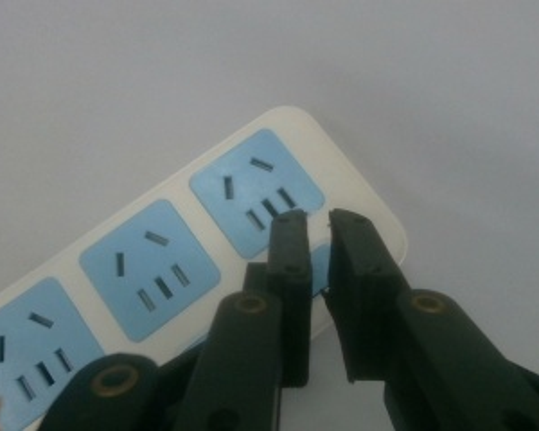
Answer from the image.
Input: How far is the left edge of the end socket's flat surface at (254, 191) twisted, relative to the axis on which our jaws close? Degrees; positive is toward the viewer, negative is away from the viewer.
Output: 2
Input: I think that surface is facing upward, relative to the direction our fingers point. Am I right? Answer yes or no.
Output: Yes.
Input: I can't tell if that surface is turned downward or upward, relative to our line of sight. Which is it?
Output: Upward.
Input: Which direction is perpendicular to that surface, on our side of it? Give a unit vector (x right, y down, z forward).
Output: x=0.02, y=-0.23, z=-0.97
